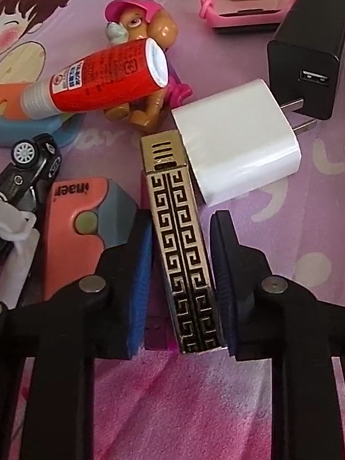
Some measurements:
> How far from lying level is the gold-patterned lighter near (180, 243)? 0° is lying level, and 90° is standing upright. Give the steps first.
Ends: upper (159, 133); lower (203, 352)
Axis, lower to upper (right, down, forward): (-0.18, -0.96, 0.23)
Up: (-0.26, -0.26, -0.93)
Result: 5 degrees.
